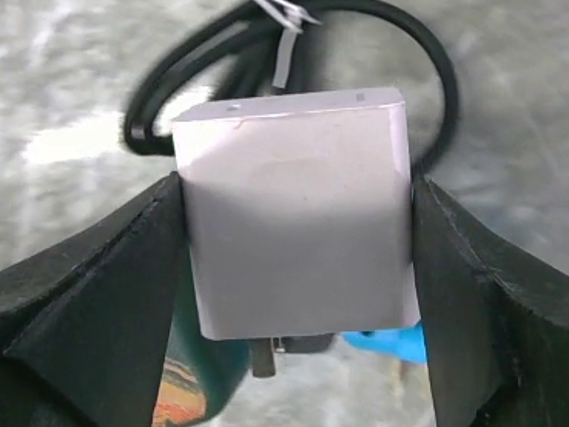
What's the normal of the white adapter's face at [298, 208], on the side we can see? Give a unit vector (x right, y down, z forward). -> x=-0.08, y=0.38, z=-0.92
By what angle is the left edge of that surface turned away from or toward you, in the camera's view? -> Away by 3°.
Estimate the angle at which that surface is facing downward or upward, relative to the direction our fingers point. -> Up by 37°.
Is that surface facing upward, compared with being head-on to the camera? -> No.
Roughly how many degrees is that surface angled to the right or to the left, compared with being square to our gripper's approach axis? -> Left by 1°.
